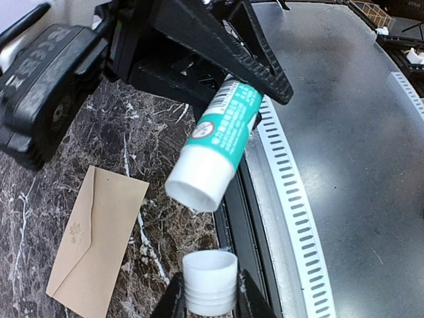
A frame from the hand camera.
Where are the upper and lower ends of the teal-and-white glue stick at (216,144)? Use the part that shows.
(245,82) and (187,206)
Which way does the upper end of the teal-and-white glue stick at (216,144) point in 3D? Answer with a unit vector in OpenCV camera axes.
(0.36, -0.79, 0.49)
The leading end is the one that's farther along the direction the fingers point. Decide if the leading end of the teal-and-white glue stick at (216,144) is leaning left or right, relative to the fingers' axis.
Right
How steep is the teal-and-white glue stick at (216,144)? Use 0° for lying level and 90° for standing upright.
7°
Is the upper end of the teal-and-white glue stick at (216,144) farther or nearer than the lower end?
Farther
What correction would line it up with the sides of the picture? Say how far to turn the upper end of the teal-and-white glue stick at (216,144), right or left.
Turn it 25° left
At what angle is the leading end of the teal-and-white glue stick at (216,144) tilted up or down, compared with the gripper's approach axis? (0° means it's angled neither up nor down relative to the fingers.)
34° up
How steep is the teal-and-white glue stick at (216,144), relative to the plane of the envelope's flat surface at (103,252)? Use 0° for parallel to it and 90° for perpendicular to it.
7°
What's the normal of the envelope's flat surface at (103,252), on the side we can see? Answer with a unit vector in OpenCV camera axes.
(-0.03, -0.43, -0.90)
